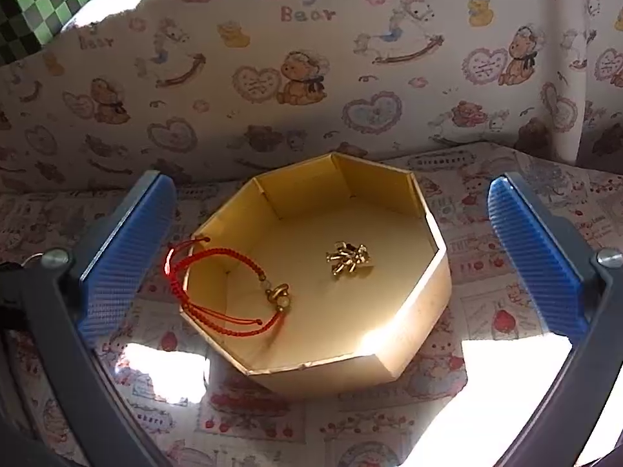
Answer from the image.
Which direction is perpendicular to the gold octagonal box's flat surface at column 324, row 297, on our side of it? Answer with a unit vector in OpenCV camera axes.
x=-0.32, y=-0.56, z=-0.76

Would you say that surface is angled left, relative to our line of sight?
yes

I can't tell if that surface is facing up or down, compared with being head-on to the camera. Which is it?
up

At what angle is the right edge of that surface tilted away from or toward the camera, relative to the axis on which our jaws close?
17 degrees toward the camera

